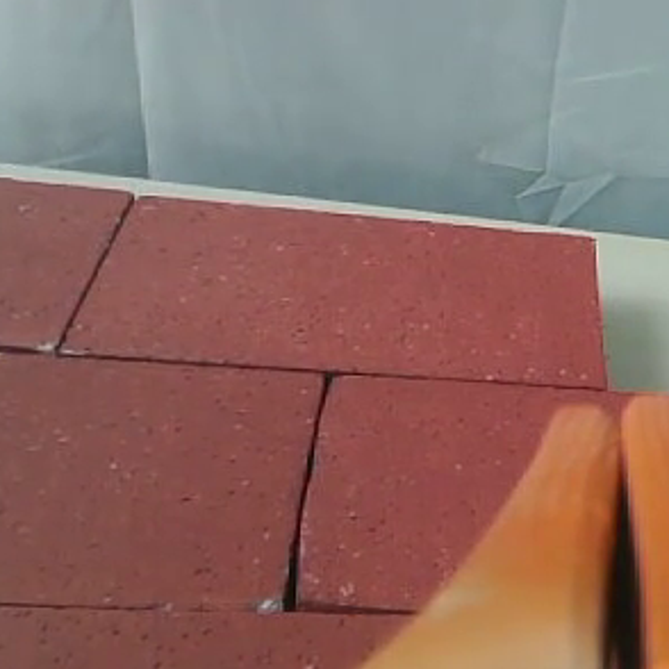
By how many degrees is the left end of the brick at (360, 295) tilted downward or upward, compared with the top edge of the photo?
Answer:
5° up.
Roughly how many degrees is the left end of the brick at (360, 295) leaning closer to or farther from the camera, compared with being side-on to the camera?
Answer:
4° farther.
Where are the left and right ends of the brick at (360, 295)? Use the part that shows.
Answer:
(79, 268) and (610, 318)
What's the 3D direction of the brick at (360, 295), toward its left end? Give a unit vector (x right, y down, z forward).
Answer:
[-0.99, -0.11, 0.09]
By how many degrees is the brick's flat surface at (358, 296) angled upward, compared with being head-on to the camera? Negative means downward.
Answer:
49
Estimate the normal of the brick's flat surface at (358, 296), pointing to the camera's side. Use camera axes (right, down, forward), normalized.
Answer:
[0.02, -0.73, -0.68]
